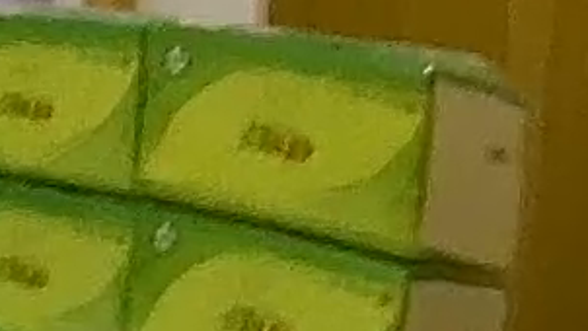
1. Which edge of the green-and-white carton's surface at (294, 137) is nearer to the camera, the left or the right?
the right edge
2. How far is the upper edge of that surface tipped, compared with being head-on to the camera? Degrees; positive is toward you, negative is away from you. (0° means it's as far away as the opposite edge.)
-5
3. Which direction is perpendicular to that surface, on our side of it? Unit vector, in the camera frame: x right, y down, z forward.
[-0.52, -0.06, -0.85]
